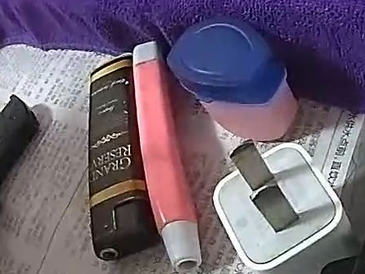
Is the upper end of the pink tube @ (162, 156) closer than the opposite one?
Nope
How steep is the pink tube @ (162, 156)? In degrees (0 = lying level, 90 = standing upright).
3°
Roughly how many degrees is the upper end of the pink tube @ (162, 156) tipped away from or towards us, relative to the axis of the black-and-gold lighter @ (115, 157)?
0°
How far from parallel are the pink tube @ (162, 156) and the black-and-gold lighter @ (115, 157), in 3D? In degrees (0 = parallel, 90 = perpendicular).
2°
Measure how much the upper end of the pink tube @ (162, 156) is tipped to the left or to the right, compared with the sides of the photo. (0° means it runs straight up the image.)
To the left by 10°
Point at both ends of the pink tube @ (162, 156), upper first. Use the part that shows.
(147, 42) and (188, 268)
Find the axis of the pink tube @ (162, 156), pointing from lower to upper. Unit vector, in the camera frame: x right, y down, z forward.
x=-0.16, y=-0.76, z=0.63
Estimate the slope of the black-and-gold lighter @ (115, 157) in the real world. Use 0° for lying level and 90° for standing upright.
3°
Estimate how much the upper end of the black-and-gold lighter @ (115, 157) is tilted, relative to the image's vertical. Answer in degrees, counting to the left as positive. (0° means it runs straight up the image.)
4
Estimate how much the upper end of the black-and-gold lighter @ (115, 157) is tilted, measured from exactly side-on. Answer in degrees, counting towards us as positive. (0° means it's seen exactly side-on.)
-39
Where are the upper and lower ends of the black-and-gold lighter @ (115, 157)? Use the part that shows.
(113, 53) and (126, 259)
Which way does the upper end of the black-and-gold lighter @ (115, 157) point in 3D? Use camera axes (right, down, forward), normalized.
x=-0.12, y=-0.77, z=0.63
